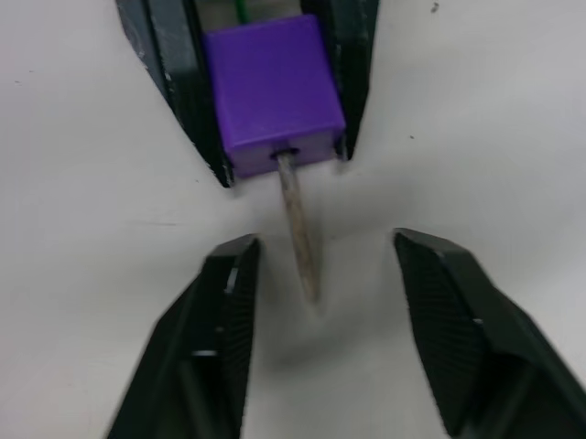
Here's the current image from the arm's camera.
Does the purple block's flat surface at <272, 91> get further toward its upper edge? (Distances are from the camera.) yes
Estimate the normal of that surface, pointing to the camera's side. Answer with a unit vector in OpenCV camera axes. [0.07, -0.07, -0.99]
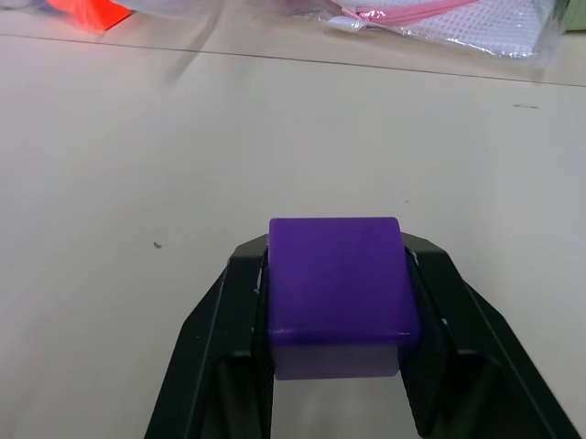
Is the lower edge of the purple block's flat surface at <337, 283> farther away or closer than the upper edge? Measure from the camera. closer
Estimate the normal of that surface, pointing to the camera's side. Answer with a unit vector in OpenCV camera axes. [0.00, -0.62, -0.79]
